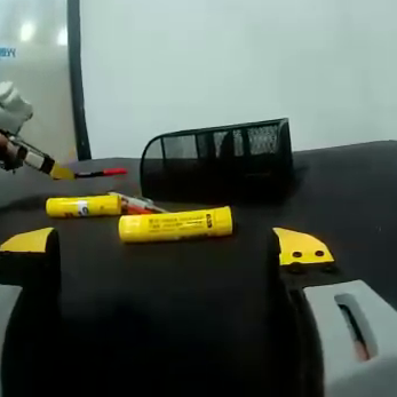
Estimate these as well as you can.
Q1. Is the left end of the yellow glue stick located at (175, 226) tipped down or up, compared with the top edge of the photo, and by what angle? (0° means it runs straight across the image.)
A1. down by 4°

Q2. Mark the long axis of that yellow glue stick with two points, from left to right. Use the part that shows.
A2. (119, 228) and (231, 220)

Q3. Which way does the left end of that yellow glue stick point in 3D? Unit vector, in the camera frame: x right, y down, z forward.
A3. [-0.99, 0.11, 0.01]

